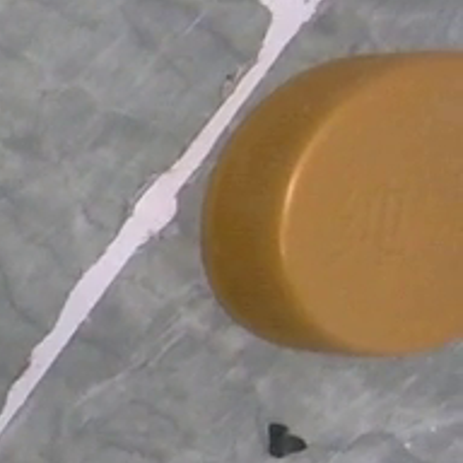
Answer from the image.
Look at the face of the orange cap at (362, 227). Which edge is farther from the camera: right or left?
right

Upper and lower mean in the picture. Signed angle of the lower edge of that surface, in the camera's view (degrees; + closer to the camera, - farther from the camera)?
-6

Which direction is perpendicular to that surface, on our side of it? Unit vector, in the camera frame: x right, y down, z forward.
x=0.56, y=0.08, z=-0.82

